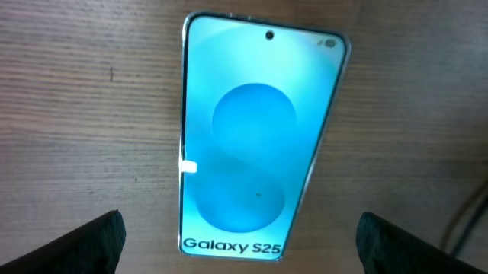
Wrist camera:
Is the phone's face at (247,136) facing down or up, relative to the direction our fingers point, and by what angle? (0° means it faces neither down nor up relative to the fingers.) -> 1 degree down.
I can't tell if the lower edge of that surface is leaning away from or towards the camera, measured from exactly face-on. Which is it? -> Away.
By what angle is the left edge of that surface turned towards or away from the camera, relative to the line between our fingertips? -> 2 degrees towards.
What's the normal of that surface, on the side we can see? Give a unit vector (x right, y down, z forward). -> x=0.03, y=0.46, z=-0.89
